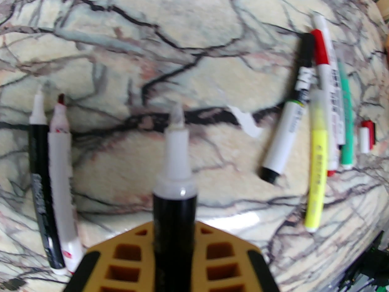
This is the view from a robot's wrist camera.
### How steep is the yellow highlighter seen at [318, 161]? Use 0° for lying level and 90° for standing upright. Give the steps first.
Ends: upper [314, 89]; lower [310, 232]
Axis, lower to upper (right, down, forward): [-0.03, -1.00, -0.03]
Up: [0.27, 0.05, -0.96]
Result: 2 deg

